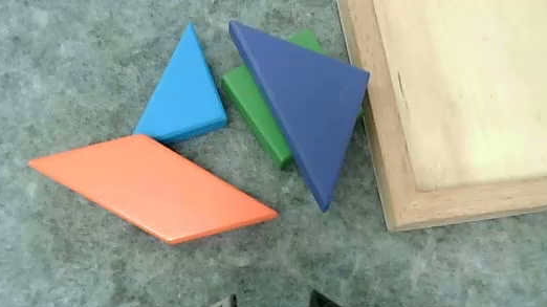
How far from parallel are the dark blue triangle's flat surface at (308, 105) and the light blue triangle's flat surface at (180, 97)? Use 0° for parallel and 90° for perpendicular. 8 deg
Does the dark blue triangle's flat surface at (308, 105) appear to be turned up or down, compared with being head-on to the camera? up
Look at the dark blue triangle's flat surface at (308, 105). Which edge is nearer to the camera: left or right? the left edge
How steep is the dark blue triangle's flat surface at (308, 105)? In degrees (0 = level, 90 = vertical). 9 deg
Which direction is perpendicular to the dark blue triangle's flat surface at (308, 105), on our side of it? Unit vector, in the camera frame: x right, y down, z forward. x=0.20, y=-0.37, z=-0.91
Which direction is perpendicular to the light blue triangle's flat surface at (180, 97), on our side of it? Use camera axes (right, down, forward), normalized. x=0.06, y=-0.39, z=-0.92
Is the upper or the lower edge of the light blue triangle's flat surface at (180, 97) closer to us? the lower edge
